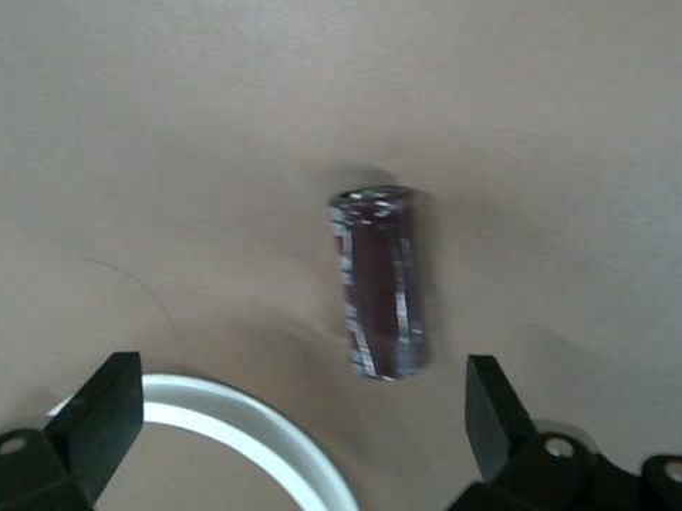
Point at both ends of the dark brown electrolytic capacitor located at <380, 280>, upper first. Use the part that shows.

<366, 188> and <395, 378>

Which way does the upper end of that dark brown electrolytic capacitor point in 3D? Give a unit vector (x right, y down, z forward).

(-0.15, -0.96, -0.24)

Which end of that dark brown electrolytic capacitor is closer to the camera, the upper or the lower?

Upper

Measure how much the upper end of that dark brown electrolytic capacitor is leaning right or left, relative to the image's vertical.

9 deg left

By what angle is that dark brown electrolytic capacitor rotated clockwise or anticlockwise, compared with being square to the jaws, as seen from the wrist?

8 deg anticlockwise

